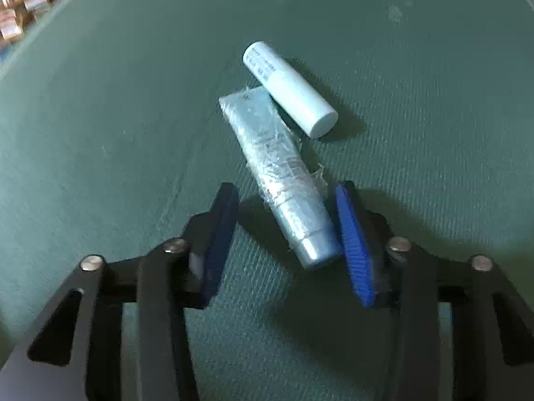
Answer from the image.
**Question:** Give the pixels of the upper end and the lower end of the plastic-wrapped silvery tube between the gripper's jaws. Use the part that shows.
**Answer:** (239, 88) and (325, 261)

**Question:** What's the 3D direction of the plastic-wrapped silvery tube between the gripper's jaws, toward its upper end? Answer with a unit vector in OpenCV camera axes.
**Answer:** x=-0.35, y=-0.82, z=0.45

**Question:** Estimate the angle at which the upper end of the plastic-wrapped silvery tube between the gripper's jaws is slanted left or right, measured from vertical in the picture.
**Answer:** Left by 26 degrees.

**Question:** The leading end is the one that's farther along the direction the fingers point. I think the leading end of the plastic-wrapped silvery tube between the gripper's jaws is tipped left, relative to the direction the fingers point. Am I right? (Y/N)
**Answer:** Y

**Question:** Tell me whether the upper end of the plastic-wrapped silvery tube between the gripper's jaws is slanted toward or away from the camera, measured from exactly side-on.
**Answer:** Away.

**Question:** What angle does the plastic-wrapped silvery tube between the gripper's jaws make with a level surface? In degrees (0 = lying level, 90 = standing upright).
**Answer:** 5 degrees.

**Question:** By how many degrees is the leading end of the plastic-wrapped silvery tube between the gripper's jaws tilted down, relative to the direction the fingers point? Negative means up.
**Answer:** -30

